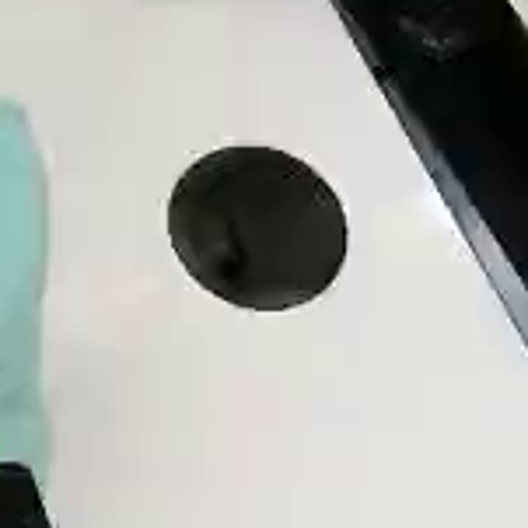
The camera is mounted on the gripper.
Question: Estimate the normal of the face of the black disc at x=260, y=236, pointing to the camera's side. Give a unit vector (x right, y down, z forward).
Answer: [0.35, -0.35, -0.87]

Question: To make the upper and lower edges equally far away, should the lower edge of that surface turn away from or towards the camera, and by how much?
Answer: Turn it away from the camera by 23 deg.

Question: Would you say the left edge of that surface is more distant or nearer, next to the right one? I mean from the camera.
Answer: Nearer.

